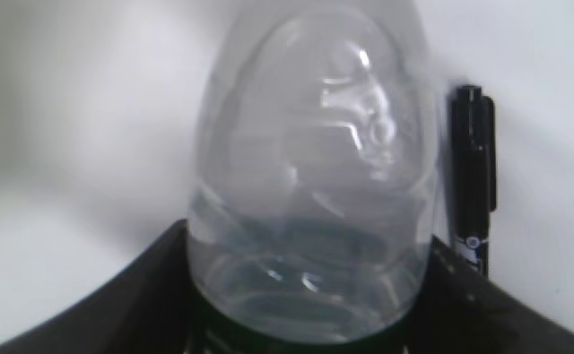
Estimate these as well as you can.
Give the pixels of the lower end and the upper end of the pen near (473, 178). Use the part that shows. (471, 274) and (476, 85)
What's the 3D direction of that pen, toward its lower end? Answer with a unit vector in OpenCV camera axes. (0.08, 0.94, 0.34)
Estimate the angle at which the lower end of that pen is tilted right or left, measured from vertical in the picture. left by 1 deg
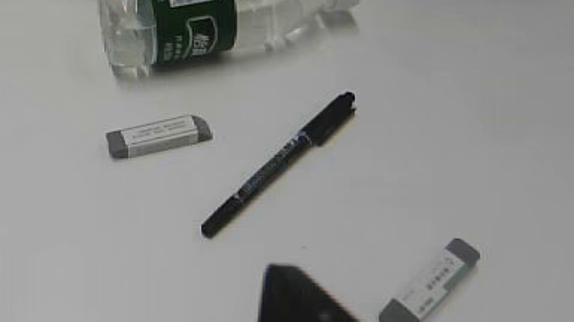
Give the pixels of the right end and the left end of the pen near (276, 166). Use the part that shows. (354, 96) and (202, 233)
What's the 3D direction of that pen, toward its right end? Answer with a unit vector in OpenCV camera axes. (0.61, -0.57, 0.55)
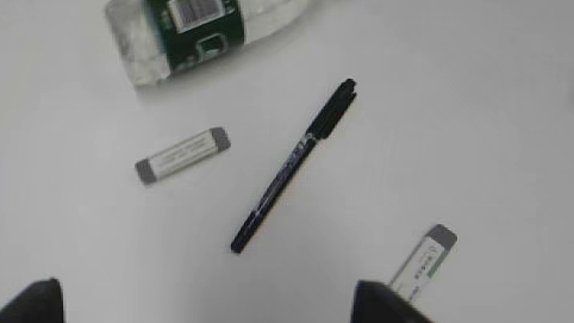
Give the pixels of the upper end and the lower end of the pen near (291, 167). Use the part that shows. (353, 80) and (232, 250)
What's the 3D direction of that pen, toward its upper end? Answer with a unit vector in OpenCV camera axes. (0.56, -0.80, 0.22)
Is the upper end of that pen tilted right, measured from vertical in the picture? yes
